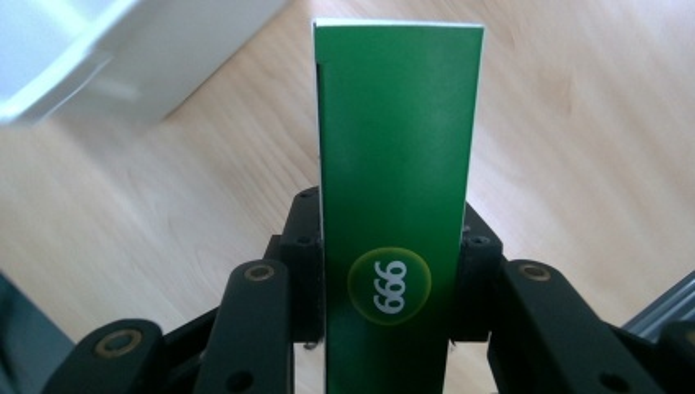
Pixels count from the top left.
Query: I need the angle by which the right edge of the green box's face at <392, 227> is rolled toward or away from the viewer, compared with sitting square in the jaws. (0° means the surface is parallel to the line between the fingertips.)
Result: Toward by 1 degree.
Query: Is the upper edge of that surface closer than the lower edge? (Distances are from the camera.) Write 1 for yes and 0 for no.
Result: 1
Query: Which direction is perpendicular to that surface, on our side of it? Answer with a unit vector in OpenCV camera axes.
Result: x=-0.01, y=0.28, z=-0.96
